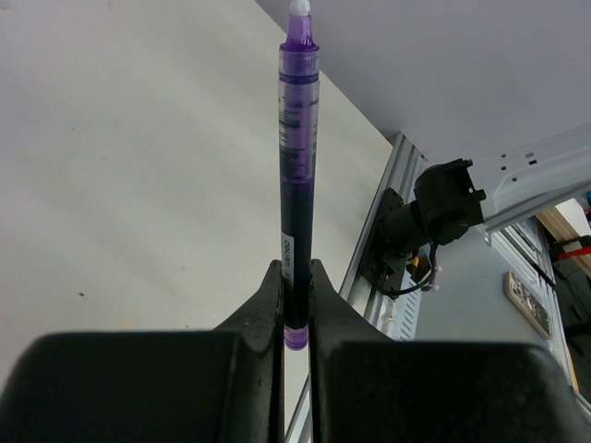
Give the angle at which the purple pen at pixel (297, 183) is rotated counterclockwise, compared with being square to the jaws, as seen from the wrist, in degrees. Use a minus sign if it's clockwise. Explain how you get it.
Ends: upper (299, 0); lower (295, 349)
Axis, lower to upper (right, down, forward): (0.01, -0.82, -0.57)
Fingers: (0.01, -0.77, 0.64)
Result: -1
